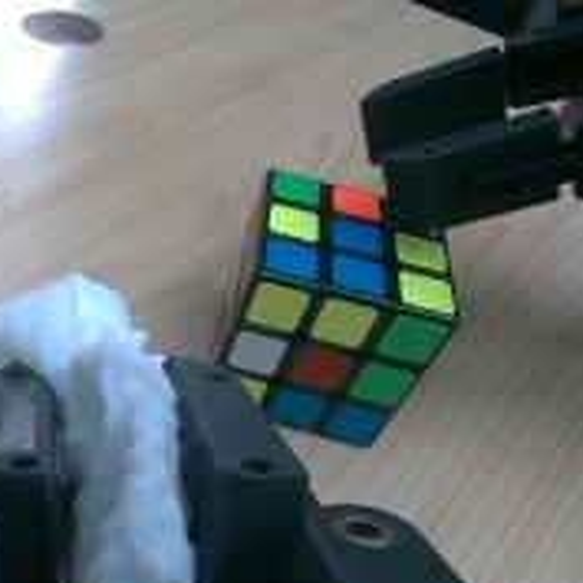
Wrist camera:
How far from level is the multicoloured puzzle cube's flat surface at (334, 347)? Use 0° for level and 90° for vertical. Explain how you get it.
Normal (right, down, forward): x=0.00, y=0.60, z=-0.80
Up: x=0.32, y=-0.74, z=-0.59
Result: 89 deg
